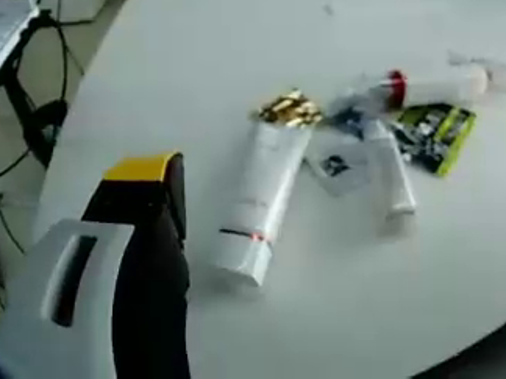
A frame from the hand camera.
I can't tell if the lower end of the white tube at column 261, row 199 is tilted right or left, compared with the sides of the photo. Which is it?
Left
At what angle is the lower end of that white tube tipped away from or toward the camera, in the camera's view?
43 degrees toward
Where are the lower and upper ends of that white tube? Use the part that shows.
column 234, row 278 and column 290, row 119
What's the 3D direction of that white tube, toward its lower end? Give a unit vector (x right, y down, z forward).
x=-0.29, y=0.71, z=-0.65
